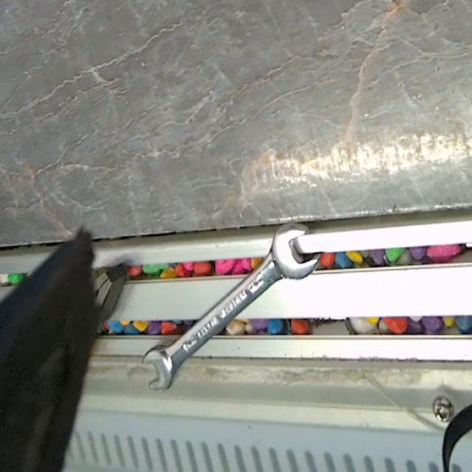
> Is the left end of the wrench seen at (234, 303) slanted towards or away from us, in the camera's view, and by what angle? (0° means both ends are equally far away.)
45 degrees away.
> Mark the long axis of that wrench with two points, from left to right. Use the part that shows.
(147, 380) and (310, 236)
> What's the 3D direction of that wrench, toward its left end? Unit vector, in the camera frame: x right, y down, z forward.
[-0.59, 0.47, 0.65]
